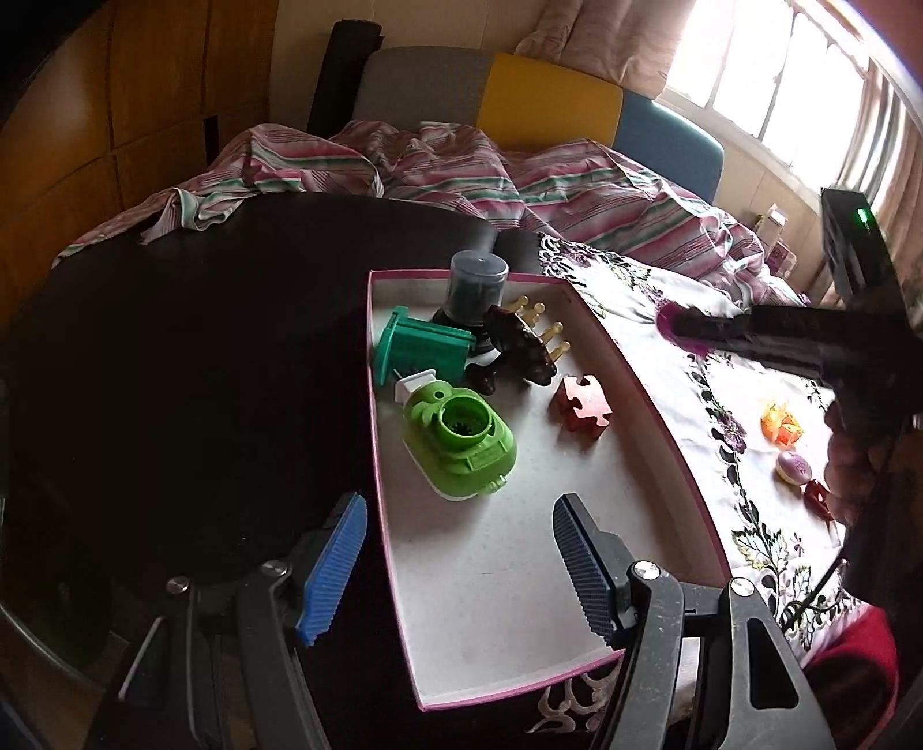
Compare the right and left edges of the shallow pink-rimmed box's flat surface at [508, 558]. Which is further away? Right
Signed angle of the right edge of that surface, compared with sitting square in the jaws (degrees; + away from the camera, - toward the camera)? 8
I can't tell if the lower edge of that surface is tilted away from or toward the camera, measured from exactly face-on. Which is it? Toward
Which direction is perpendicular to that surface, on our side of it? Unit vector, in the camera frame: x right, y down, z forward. x=0.16, y=-0.68, z=-0.72
